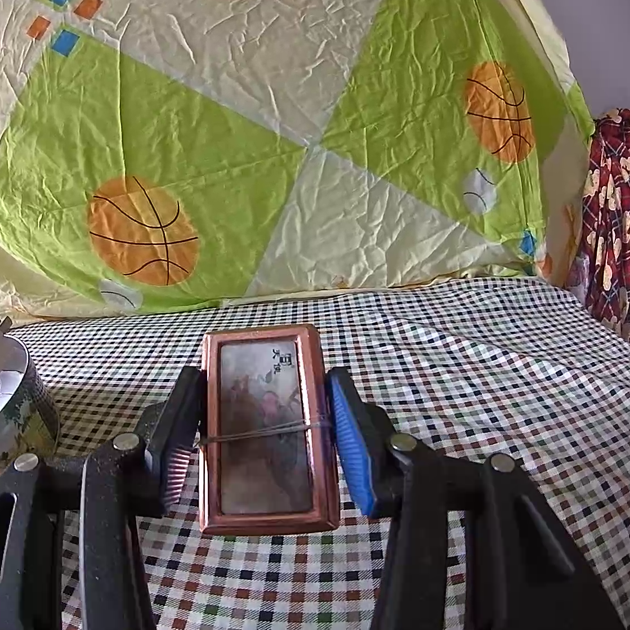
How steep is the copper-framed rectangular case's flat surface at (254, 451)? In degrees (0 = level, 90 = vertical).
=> 35°
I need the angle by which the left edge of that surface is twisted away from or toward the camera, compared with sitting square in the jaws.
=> away by 7°
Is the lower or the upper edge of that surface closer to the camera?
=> lower
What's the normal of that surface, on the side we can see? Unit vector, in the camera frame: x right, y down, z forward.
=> x=0.01, y=-0.52, z=-0.86
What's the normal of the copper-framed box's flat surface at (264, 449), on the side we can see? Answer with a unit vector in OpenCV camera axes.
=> x=0.01, y=-0.52, z=-0.86
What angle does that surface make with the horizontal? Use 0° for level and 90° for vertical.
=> 35°
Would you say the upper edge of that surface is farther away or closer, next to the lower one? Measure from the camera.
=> farther away
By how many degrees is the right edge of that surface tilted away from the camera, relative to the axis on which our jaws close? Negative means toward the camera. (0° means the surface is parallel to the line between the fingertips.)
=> -7
